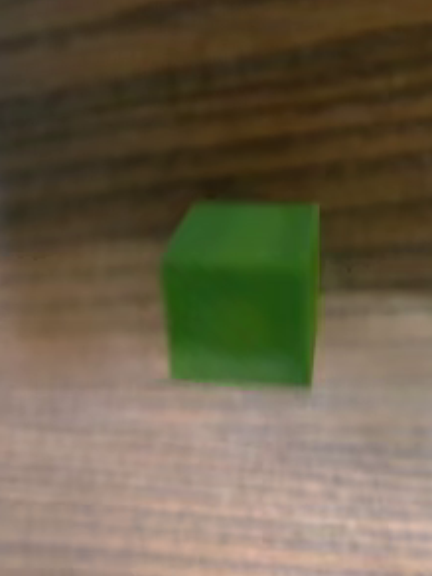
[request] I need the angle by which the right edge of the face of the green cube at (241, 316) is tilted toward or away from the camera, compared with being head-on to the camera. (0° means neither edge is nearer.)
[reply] toward the camera by 11°
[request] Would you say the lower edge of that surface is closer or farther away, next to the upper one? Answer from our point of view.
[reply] farther away
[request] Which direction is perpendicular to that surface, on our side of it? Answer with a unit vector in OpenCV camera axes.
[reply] (-0.21, 0.42, -0.88)
